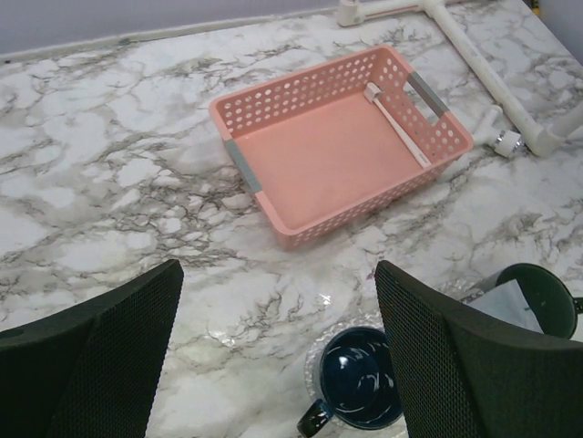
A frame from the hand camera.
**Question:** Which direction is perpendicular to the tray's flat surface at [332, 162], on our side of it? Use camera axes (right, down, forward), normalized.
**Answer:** x=0.10, y=-0.42, z=-0.90

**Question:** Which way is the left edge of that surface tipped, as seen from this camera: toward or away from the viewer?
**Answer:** Toward

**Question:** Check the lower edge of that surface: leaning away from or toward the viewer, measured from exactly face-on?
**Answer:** Toward

